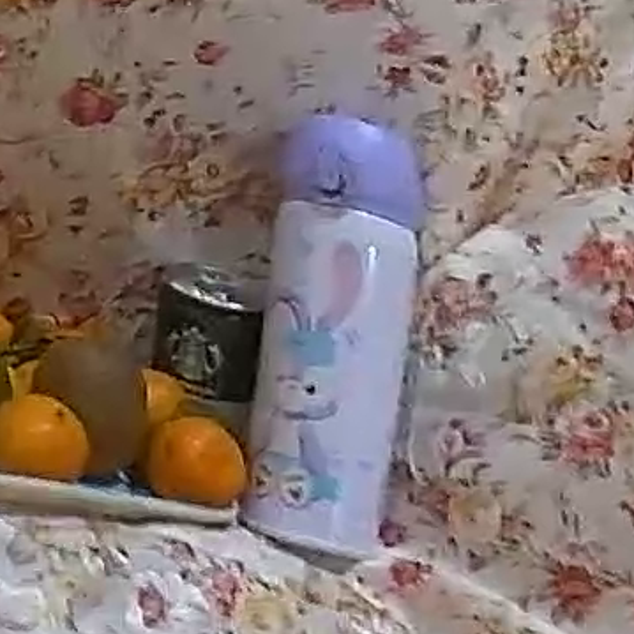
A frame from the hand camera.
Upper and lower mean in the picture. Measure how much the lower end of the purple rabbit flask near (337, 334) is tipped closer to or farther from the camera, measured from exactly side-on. 3° closer.
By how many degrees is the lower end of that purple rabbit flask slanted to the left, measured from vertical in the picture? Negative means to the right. 5
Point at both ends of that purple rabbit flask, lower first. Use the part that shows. (310, 551) and (351, 119)
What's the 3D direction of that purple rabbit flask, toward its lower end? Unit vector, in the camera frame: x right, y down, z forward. [-0.15, 0.99, -0.06]
